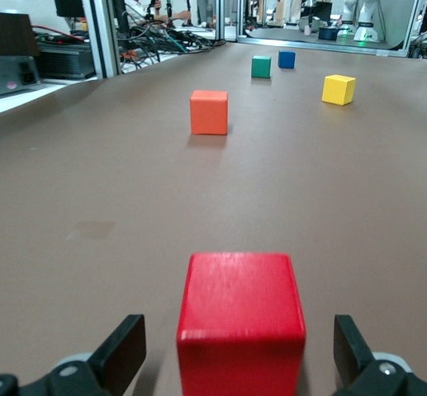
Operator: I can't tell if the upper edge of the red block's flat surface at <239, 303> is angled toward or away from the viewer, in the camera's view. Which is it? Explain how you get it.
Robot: Normal (right, down, forward): (-0.01, -0.83, -0.56)
Result: Away
